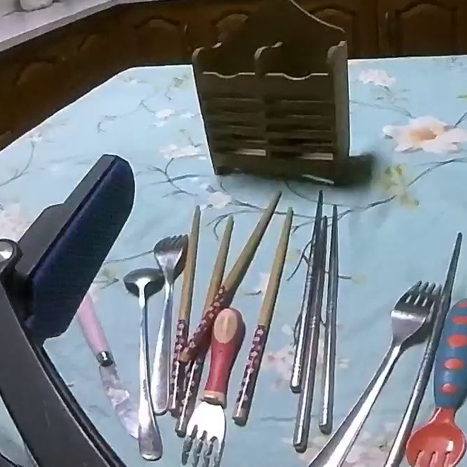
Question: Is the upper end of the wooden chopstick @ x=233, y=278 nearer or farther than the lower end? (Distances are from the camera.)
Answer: farther

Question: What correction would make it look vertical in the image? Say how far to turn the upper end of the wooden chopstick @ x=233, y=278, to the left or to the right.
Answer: turn it left by 29°

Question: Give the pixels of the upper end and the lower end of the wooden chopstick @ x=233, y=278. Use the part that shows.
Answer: x=281, y=191 and x=185, y=361

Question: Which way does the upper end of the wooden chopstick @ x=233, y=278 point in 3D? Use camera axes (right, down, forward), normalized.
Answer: x=0.38, y=-0.62, z=0.69

